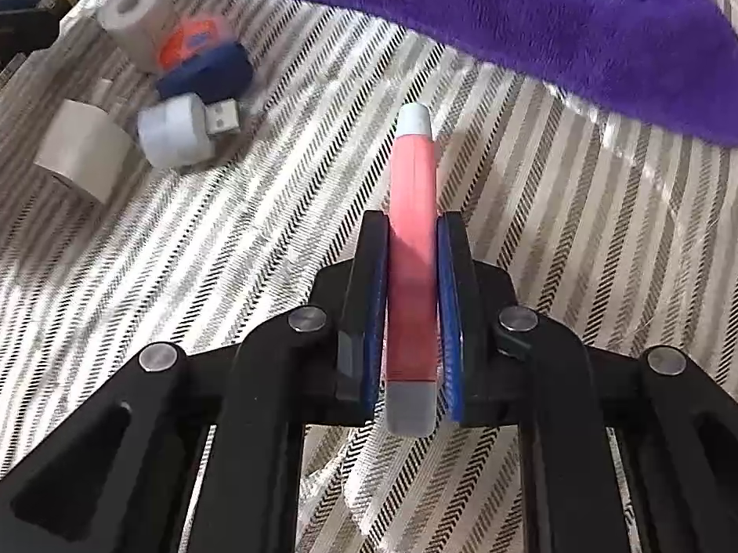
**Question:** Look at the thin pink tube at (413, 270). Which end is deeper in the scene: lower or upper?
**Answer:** the upper end

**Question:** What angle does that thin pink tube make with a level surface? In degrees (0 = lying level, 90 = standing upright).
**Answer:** 4 degrees

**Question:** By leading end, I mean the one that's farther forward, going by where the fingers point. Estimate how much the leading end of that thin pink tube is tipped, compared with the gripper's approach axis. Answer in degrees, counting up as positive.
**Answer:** 39

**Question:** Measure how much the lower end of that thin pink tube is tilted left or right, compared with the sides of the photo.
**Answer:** 0 degrees

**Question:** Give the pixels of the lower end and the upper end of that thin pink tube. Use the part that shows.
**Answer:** (412, 435) and (414, 102)

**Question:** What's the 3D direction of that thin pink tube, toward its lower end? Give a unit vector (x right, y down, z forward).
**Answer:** [-0.04, 0.96, -0.26]

